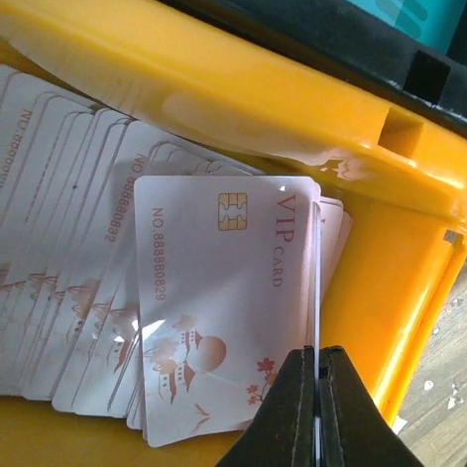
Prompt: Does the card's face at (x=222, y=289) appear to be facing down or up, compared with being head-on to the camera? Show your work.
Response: Normal (right, down, forward): (0.13, 0.26, -0.96)
Result: Down

